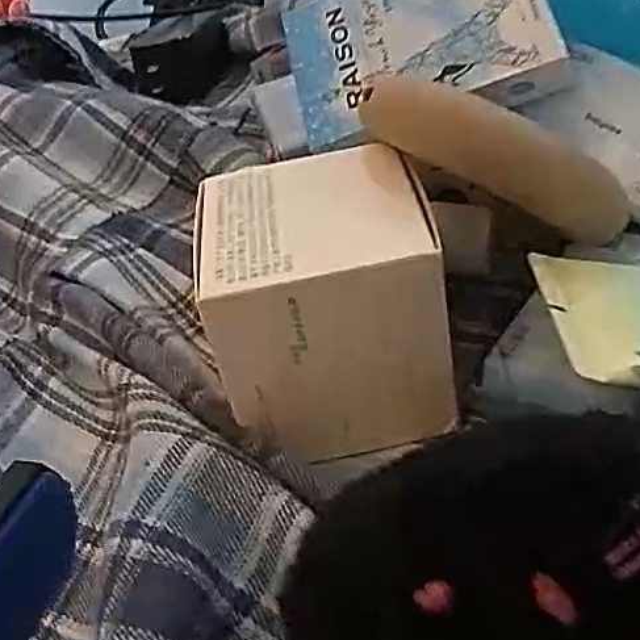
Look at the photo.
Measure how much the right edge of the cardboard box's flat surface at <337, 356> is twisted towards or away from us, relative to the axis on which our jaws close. away by 13 degrees
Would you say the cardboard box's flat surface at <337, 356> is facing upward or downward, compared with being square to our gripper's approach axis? down
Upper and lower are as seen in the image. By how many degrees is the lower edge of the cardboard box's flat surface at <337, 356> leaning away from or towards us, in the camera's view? away by 38 degrees
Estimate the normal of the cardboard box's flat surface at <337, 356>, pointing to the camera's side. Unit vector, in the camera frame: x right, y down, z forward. x=0.13, y=0.58, z=-0.81
